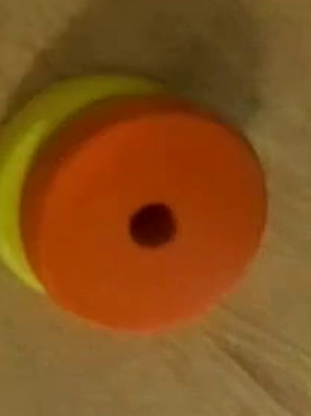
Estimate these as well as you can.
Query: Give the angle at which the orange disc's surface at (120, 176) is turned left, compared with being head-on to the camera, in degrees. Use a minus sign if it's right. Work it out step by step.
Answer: Normal (right, down, forward): (0.33, 0.39, -0.86)
Result: -19
